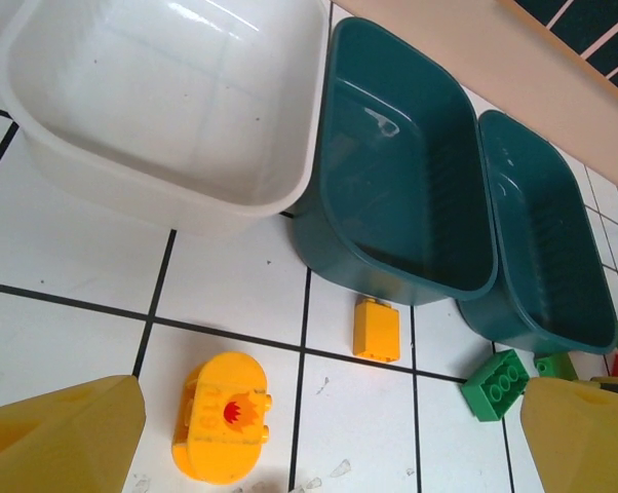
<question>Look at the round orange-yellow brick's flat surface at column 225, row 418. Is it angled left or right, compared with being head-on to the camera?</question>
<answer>right</answer>
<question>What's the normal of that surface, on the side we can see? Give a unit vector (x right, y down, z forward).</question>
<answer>[0.47, -0.36, -0.81]</answer>
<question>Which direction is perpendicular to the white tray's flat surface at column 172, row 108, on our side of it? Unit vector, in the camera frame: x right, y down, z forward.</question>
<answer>[0.47, -0.37, -0.80]</answer>
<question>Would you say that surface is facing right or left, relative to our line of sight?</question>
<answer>right</answer>
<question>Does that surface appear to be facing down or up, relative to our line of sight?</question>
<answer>up</answer>
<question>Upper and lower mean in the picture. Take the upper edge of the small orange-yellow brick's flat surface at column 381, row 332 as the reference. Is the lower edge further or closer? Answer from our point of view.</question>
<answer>closer</answer>
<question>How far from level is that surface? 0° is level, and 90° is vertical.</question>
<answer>1°</answer>
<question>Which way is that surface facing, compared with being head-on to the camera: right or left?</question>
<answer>right</answer>
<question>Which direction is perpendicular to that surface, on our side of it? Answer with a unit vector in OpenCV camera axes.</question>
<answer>[0.47, -0.38, -0.80]</answer>
